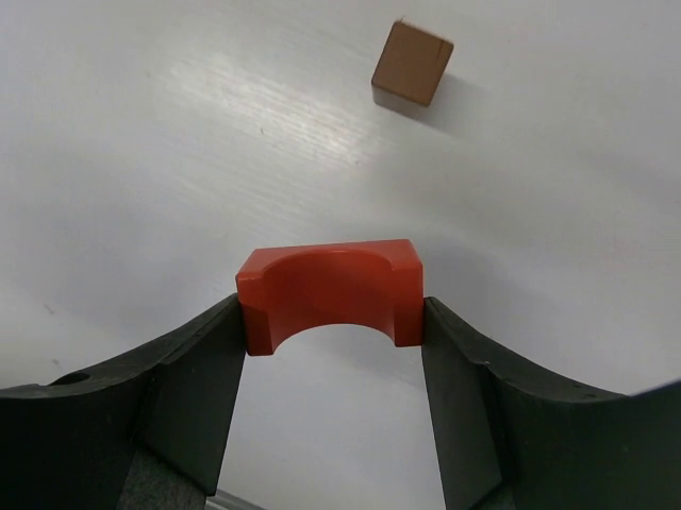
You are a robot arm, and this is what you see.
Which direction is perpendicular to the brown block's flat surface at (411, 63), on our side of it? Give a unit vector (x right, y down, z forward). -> (-0.11, 0.21, -0.97)
